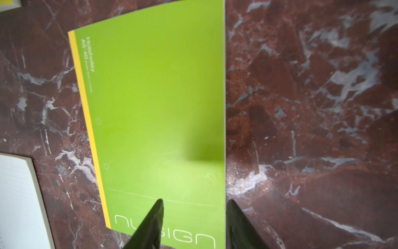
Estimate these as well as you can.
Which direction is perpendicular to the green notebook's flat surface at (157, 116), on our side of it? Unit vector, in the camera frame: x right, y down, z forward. x=-0.21, y=0.19, z=-0.96
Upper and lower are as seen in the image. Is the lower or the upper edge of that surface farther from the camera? Lower
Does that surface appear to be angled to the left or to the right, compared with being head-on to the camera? Left
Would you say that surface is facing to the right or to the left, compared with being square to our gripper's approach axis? Left
